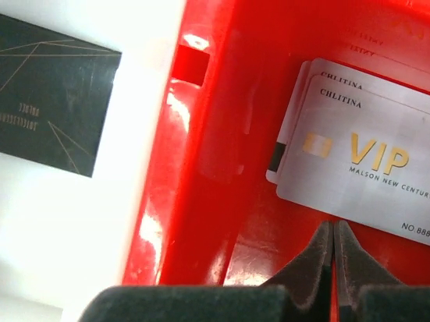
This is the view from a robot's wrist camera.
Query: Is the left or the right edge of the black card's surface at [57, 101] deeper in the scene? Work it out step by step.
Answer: Normal (right, down, forward): x=-0.31, y=0.07, z=-0.95
Result: Left
